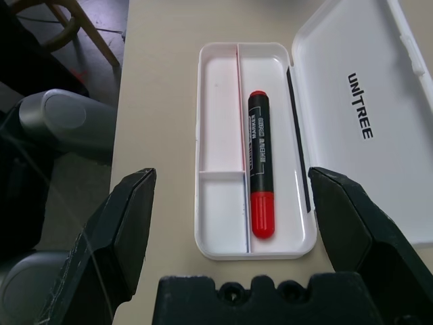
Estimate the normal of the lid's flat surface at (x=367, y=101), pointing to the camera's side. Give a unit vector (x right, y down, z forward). (-0.89, -0.18, -0.43)
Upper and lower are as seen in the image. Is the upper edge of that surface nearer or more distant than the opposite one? more distant
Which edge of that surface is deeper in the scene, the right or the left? the left edge
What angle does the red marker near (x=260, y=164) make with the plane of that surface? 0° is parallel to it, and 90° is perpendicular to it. 0 degrees
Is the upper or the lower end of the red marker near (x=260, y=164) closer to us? the lower end
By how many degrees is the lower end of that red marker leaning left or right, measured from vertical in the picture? right by 3 degrees
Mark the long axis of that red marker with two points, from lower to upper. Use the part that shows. (x=263, y=238) and (x=257, y=90)
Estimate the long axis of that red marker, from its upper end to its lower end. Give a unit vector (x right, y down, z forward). (-0.02, 0.94, -0.35)
